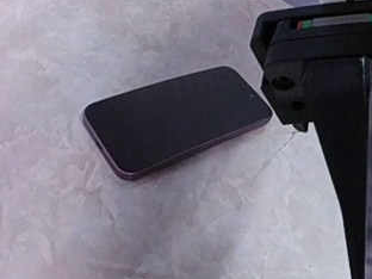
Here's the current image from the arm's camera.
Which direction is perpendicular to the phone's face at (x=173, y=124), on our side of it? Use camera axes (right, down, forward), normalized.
[0.24, -0.66, -0.71]
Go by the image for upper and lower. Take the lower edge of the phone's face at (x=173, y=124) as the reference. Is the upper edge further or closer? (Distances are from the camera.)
further
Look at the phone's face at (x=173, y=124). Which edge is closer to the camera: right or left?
left
